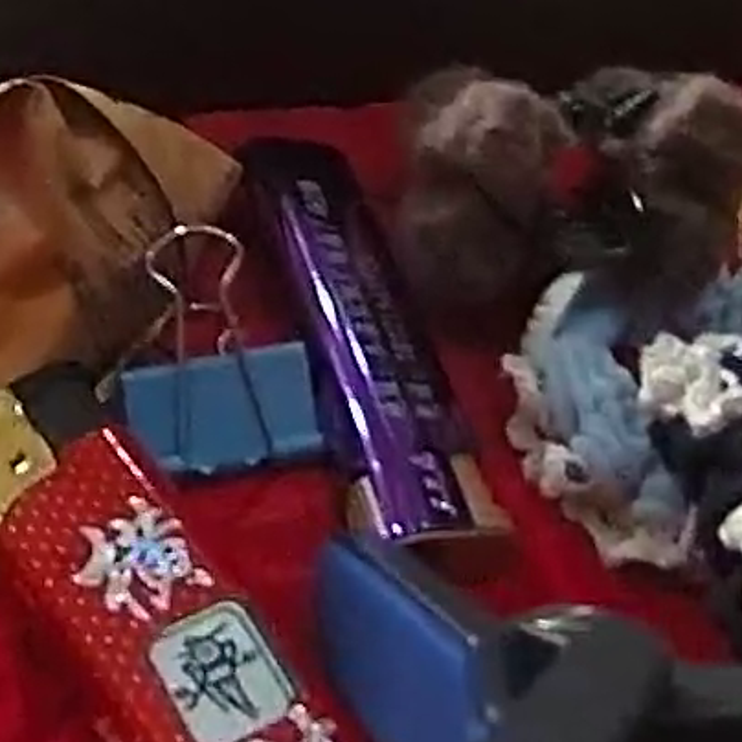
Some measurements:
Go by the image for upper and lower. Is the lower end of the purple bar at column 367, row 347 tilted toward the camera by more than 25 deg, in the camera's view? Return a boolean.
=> true
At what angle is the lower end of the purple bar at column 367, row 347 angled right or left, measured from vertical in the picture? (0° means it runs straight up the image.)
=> 21 deg right
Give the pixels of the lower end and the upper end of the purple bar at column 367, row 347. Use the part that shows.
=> column 447, row 564 and column 282, row 131
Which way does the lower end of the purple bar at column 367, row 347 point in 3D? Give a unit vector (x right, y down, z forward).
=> (0.28, 0.73, -0.62)
